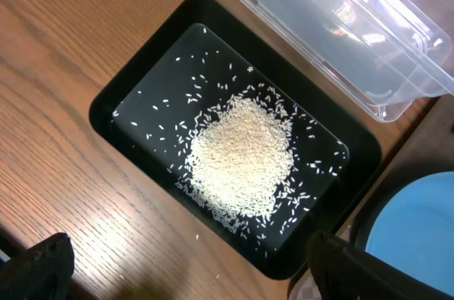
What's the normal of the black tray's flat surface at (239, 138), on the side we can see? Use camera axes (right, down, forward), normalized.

(0.18, -0.07, -0.98)

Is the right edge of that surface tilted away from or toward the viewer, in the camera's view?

away

